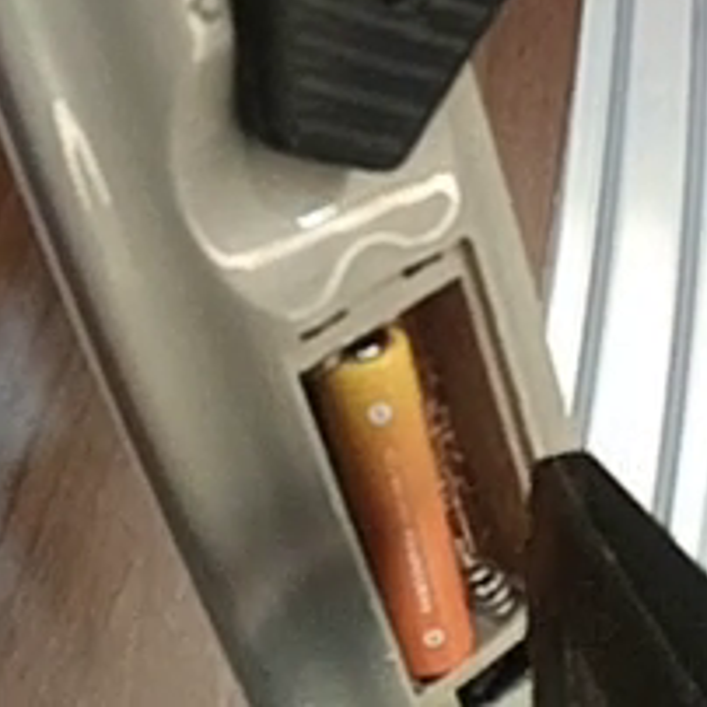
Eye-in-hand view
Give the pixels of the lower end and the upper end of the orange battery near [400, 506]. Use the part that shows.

[447, 675] and [352, 337]

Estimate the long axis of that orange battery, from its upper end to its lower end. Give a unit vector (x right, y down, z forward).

[0.25, 0.89, 0.38]

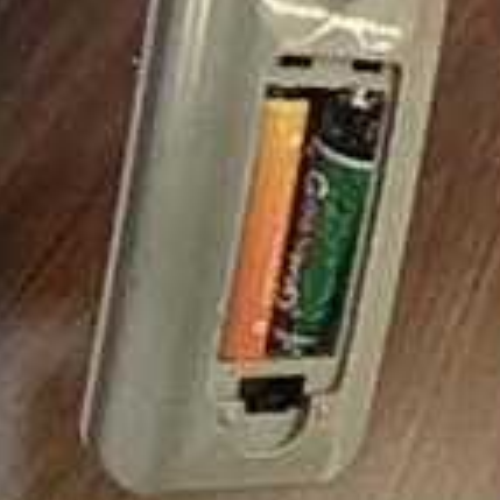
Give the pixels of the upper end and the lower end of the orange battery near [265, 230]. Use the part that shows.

[289, 97] and [239, 363]

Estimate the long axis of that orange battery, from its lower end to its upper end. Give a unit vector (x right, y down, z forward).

[0.16, -0.95, -0.27]

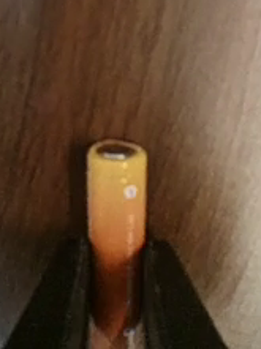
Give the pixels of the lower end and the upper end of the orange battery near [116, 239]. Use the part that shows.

[117, 338] and [115, 141]

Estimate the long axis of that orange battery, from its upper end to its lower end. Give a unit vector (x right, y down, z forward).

[0.01, 0.92, 0.39]

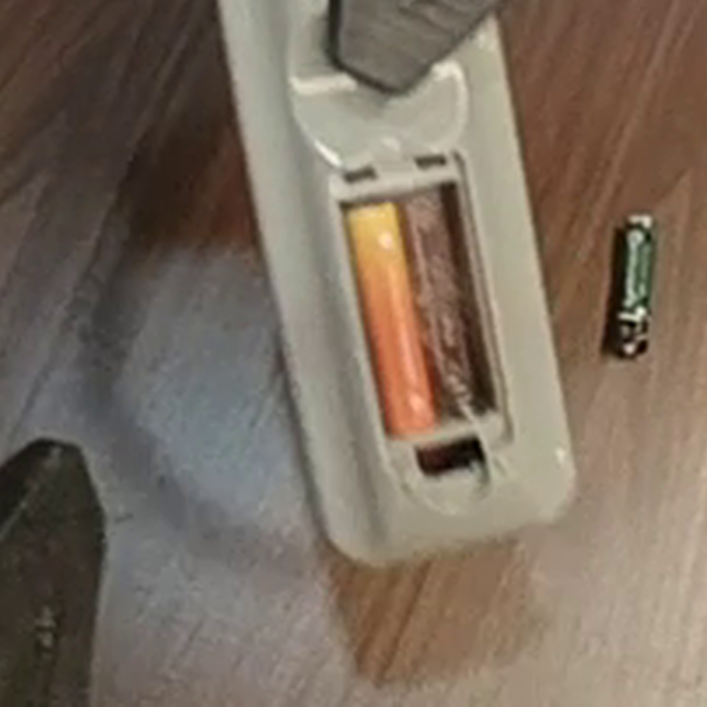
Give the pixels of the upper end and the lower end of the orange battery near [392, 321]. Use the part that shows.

[370, 205] and [414, 437]

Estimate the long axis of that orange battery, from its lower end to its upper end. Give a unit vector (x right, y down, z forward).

[-0.18, -0.95, -0.24]

